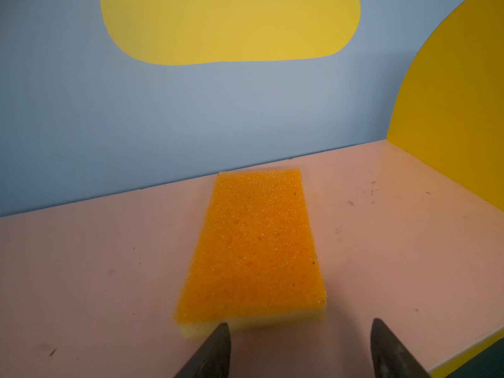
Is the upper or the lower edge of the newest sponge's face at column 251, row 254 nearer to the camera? the lower edge
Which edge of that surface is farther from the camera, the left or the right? the left edge
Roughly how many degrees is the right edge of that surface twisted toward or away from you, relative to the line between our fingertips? 0 degrees
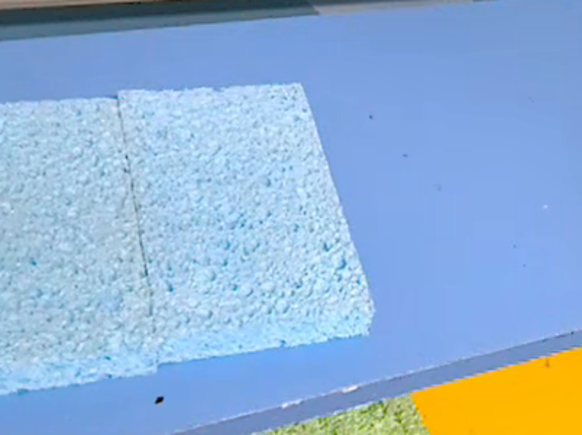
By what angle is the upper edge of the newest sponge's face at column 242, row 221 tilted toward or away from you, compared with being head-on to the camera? 44 degrees away from me
